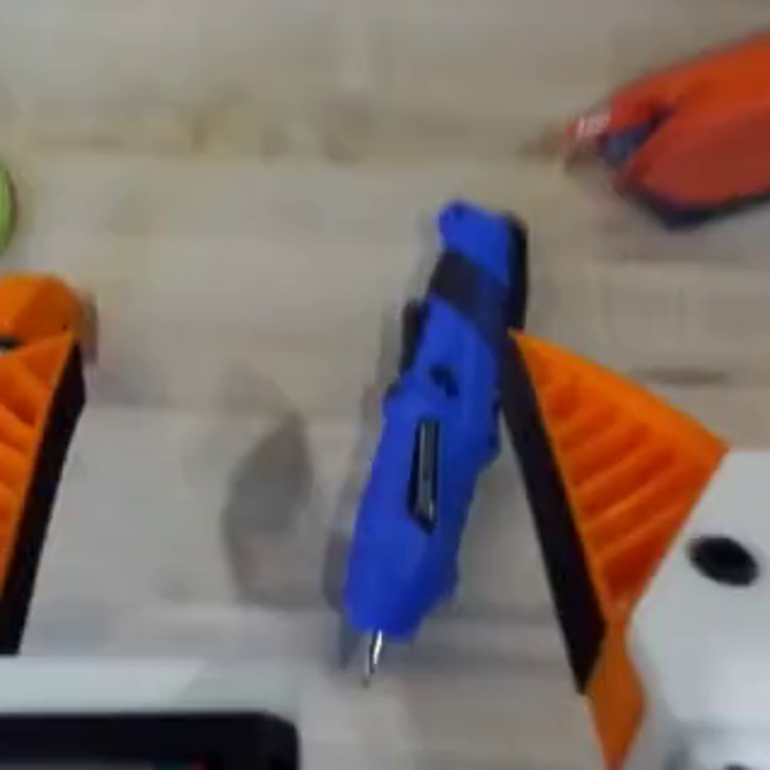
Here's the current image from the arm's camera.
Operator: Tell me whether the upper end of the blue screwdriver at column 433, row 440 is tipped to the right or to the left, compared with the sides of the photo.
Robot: To the right.
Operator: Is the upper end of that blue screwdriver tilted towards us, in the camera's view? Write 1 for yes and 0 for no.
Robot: 0
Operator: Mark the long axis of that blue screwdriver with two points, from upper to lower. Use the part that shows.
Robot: column 493, row 209 and column 371, row 683
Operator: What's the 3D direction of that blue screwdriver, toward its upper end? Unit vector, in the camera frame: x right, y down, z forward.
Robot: x=0.26, y=-0.94, z=0.20
